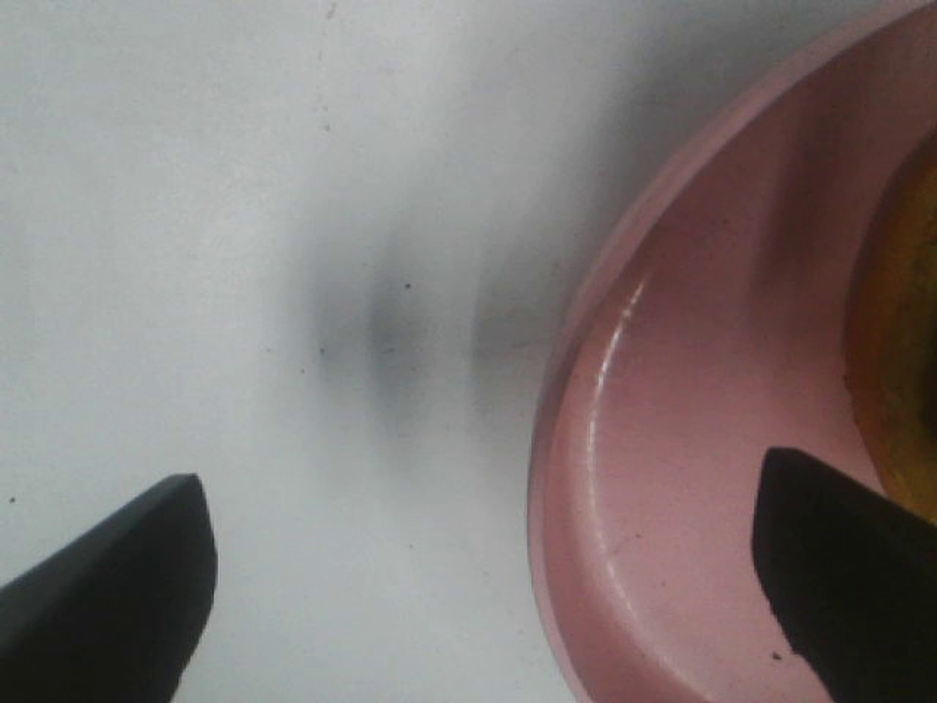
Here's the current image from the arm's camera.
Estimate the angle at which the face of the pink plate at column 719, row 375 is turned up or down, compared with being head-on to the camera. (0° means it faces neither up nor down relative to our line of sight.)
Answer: down by 25°
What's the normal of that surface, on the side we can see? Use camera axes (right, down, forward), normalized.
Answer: (0.00, 0.37, -0.93)
